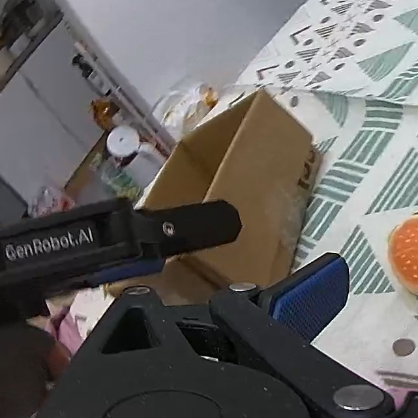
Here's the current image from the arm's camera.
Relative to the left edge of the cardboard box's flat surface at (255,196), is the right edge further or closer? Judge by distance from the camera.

Further.

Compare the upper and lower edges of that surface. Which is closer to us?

Lower.

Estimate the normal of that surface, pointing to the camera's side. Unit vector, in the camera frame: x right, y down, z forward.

[0.55, -0.28, -0.79]

